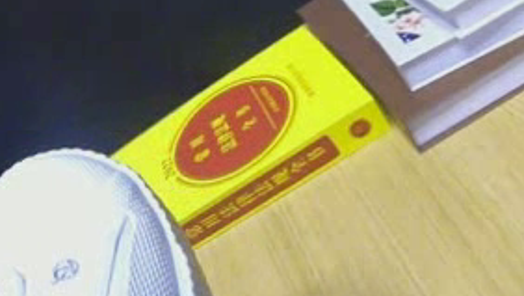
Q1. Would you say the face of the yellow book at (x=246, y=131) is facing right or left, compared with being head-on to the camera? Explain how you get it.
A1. Normal (right, down, forward): x=-0.53, y=-0.63, z=-0.57
Result: left

